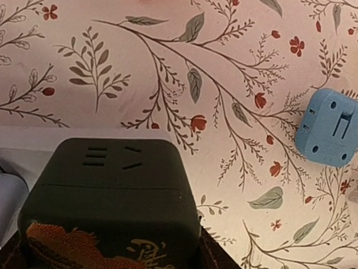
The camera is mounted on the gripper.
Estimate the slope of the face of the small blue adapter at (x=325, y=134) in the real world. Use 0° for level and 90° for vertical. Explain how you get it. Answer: Normal (right, down, forward): x=0.17, y=0.38, z=-0.91
Up: x=0.26, y=0.09, z=-0.96
Result: 18°
